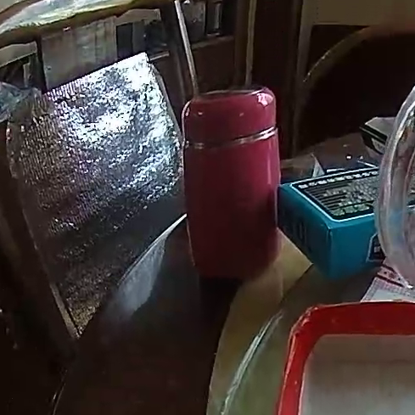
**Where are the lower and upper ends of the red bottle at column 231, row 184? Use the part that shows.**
column 236, row 280 and column 232, row 89

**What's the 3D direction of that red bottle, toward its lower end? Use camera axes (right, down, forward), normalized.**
[0.11, 0.96, 0.26]

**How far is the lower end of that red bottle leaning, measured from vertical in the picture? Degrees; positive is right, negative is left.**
1

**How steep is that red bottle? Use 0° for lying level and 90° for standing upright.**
82°

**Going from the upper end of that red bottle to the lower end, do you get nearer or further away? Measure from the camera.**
further away

